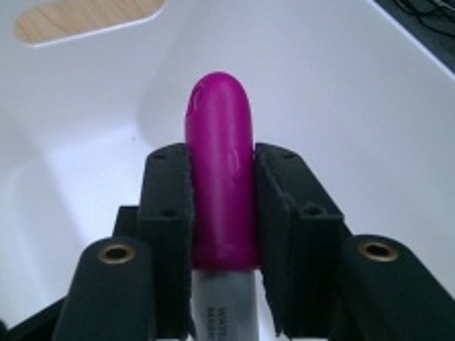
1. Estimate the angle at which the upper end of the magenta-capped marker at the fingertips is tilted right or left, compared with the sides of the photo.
3 deg left
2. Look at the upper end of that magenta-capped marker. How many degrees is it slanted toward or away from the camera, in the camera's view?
21 deg away from the camera
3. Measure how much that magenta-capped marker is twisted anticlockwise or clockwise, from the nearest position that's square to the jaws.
1 deg anticlockwise
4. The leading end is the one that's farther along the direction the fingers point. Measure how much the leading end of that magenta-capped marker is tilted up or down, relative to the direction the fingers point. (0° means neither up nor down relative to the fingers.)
49 deg up
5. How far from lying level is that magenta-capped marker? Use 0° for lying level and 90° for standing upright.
11 deg
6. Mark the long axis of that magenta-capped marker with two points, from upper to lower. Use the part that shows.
[220, 72] and [228, 270]
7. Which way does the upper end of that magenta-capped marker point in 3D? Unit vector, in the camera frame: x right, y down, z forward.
(-0.04, -0.94, 0.34)
